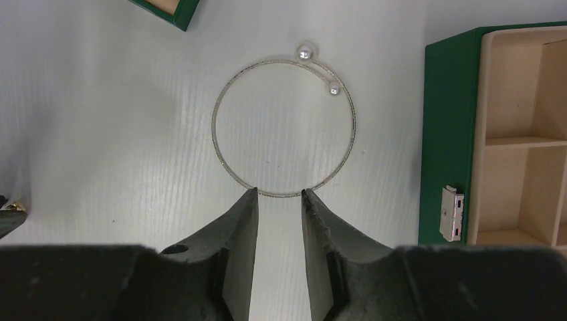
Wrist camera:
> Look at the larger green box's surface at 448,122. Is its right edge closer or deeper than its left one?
closer
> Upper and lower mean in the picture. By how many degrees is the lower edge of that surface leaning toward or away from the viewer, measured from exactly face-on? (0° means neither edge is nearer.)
away from the viewer by 3 degrees
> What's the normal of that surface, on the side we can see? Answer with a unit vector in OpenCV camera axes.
[-1.00, 0.06, 0.01]
